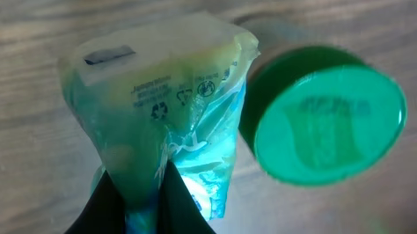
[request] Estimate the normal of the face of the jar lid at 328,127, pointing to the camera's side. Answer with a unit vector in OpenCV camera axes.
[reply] x=0.21, y=0.52, z=-0.82
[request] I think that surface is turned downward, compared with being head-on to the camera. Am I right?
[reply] yep
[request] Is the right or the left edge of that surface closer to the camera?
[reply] the left edge
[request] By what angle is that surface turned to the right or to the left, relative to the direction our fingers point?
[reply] 0 deg
